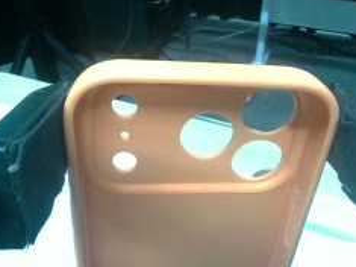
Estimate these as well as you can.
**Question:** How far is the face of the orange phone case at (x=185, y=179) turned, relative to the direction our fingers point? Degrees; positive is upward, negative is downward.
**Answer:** -1

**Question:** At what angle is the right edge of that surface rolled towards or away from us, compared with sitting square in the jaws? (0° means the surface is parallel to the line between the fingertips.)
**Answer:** 2° away.

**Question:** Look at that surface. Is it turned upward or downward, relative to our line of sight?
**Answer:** Down.

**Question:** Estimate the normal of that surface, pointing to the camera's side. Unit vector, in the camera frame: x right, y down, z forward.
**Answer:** (0.08, 0.46, -0.89)

